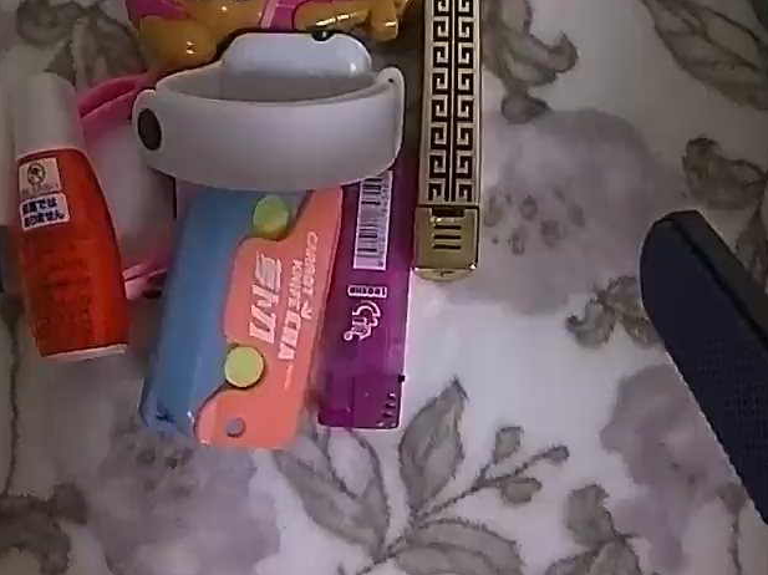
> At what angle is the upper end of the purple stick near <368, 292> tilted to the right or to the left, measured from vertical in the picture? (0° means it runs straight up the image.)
7 deg right.
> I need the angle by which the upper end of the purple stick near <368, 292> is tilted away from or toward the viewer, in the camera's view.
3 deg away.
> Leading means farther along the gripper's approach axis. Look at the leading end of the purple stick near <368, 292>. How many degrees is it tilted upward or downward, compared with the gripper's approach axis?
51 deg up.
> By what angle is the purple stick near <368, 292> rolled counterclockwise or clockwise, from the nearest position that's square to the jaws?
9 deg CW.
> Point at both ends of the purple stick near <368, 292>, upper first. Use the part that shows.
<384, 153> and <351, 430>
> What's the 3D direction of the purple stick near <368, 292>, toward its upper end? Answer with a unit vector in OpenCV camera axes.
x=0.11, y=-0.99, z=0.05
